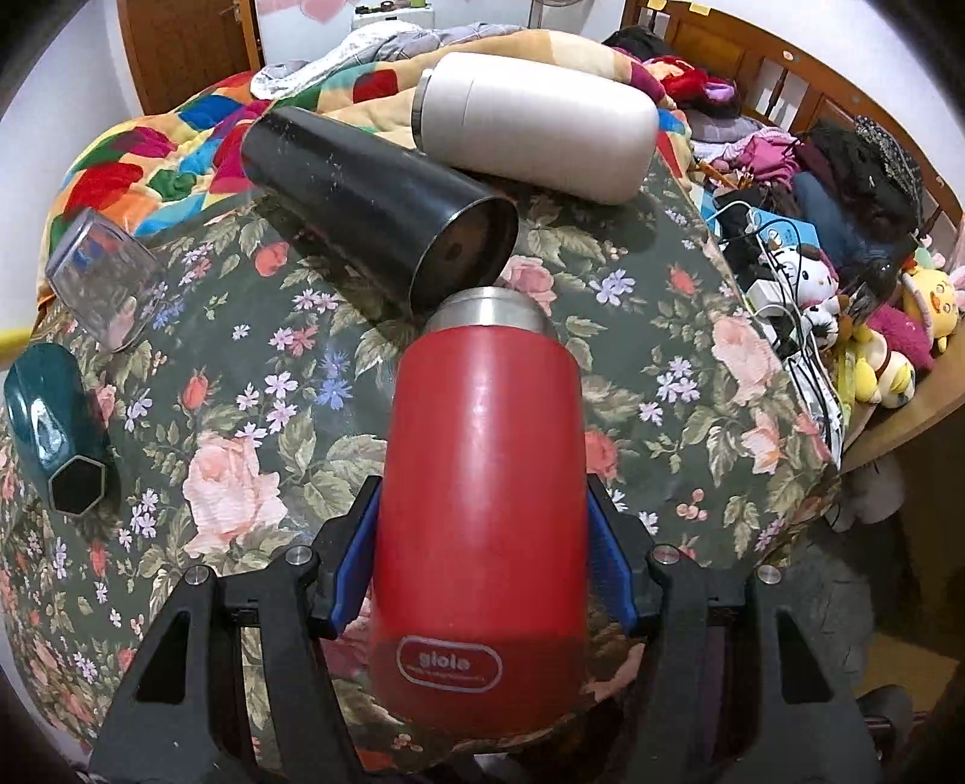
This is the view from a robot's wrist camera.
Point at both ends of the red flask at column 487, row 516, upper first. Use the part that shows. column 491, row 288 and column 482, row 738
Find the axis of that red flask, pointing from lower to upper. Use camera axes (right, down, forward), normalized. x=0.02, y=-0.88, z=0.47
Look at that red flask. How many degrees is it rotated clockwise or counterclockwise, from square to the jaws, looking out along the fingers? 2° CW
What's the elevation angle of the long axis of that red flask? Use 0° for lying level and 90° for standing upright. 4°
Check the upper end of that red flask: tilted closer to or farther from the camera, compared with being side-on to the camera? farther
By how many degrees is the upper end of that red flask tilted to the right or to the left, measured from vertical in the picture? 1° right
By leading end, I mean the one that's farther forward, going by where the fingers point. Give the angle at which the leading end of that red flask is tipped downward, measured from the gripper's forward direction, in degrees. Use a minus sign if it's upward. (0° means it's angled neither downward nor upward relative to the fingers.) -46
